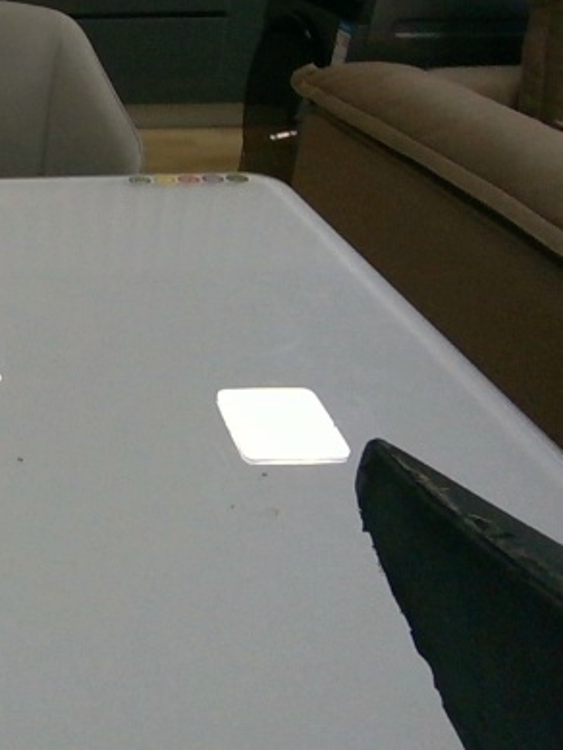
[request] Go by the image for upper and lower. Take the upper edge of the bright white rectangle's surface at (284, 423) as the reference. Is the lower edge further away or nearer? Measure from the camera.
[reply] Nearer.
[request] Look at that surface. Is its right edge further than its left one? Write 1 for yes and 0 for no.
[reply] 1
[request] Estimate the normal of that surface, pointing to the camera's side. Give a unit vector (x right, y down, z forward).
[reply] (0.21, -0.81, -0.55)
